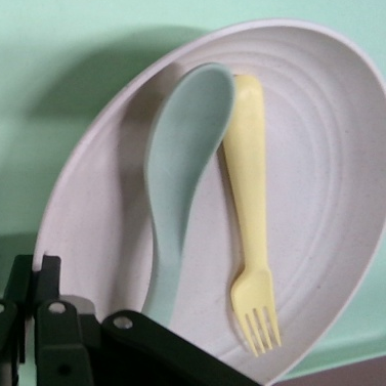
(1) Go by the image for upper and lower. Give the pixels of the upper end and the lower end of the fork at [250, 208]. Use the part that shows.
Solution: [242, 75] and [259, 356]
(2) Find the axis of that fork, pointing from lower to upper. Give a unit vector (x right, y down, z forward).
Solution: x=-0.08, y=-0.87, z=-0.48
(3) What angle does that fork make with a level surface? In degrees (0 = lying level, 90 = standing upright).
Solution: 2°.
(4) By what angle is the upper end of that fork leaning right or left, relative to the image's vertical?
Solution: 3° left.
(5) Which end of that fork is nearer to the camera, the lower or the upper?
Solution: The upper end.
